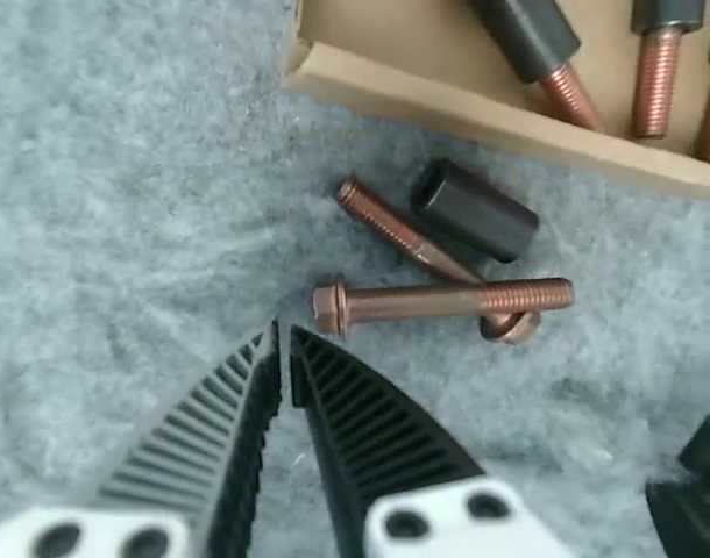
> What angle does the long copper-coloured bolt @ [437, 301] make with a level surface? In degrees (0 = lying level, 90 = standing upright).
1°
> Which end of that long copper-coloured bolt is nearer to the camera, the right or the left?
left
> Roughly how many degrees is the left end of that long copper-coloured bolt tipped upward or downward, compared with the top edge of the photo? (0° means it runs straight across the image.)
3° down
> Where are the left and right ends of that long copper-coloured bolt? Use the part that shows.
[313, 309] and [574, 294]
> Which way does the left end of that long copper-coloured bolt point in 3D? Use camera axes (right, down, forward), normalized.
x=-0.99, y=0.05, z=-0.14
